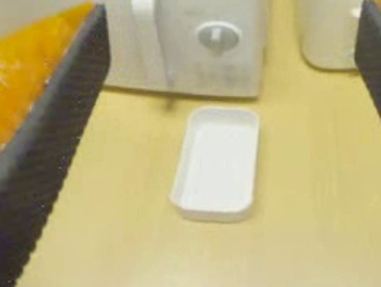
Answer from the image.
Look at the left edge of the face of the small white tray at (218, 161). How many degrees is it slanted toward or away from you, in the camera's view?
4 deg away
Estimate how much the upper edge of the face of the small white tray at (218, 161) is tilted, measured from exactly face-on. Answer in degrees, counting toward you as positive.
-29
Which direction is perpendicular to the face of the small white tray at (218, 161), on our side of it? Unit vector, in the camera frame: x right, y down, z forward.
x=-0.09, y=-0.51, z=-0.85
